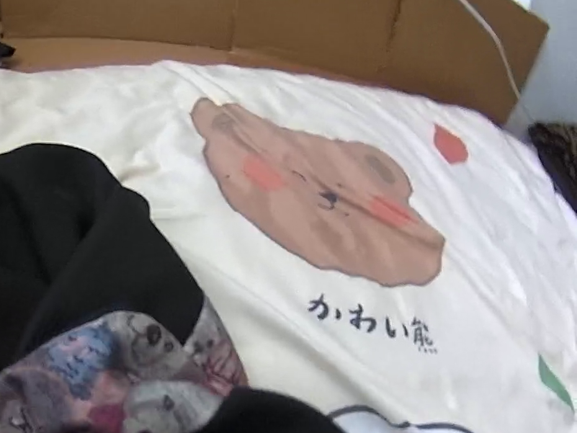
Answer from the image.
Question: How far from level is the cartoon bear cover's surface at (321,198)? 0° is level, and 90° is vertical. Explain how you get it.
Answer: Normal (right, down, forward): [0.31, -0.69, -0.65]
Up: [0.32, -0.69, -0.65]
Result: 1°

